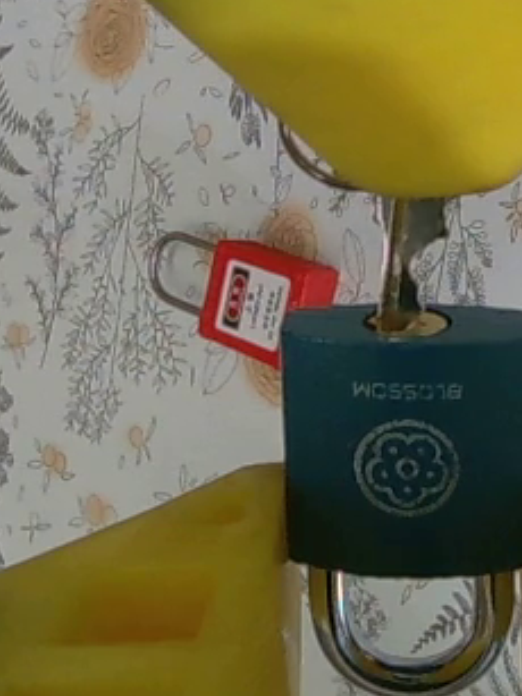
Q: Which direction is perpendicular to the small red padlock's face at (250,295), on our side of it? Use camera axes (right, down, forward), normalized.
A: [-0.63, 0.06, -0.78]
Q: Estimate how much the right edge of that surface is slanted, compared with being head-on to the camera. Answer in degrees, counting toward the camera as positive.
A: 39
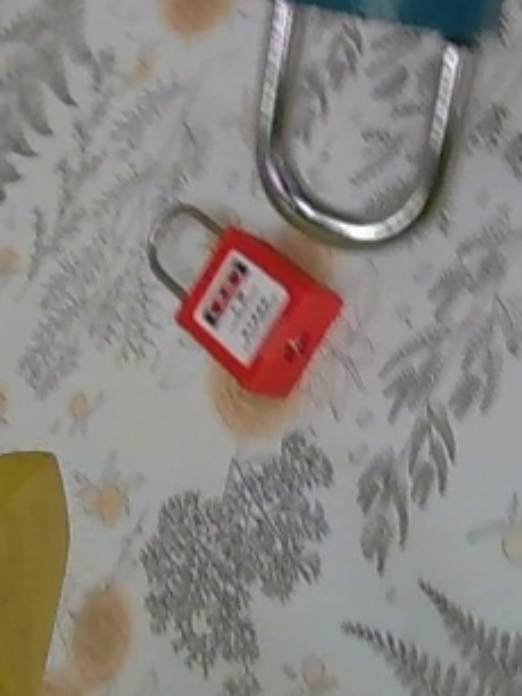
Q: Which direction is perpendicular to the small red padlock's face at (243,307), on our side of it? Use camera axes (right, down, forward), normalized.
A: [-0.62, -0.17, -0.77]
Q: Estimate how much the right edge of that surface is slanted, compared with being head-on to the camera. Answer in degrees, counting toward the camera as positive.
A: 40
